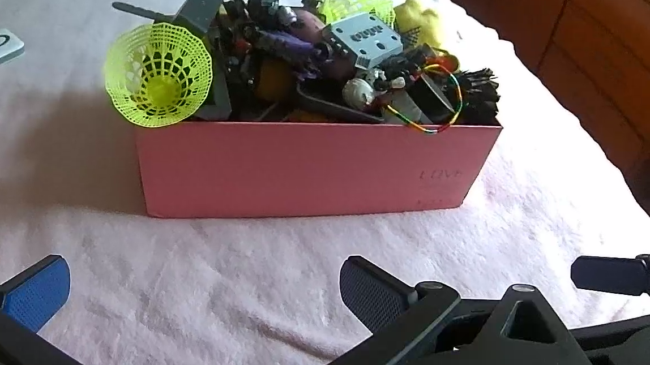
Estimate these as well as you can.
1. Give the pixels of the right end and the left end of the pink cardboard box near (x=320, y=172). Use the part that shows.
(x=502, y=172) and (x=136, y=170)
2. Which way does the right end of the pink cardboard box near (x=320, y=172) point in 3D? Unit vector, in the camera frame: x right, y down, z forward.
(0.95, 0.00, 0.31)
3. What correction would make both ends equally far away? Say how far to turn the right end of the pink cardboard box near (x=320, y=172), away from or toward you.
Turn it toward me by 21 degrees.
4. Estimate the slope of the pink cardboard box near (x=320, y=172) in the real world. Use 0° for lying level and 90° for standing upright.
2 degrees.
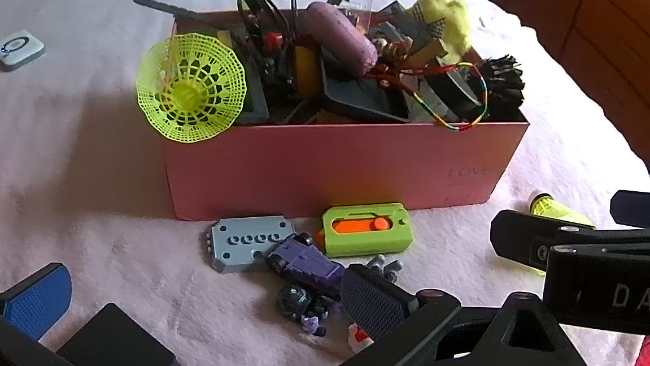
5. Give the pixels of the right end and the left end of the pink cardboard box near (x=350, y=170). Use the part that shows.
(x=531, y=159) and (x=165, y=179)
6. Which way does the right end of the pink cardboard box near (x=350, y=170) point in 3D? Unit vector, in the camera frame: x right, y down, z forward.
(0.98, -0.05, 0.21)
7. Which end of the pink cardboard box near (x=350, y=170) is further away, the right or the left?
The right end.
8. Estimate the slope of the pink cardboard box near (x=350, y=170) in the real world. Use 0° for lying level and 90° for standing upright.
1 degree.
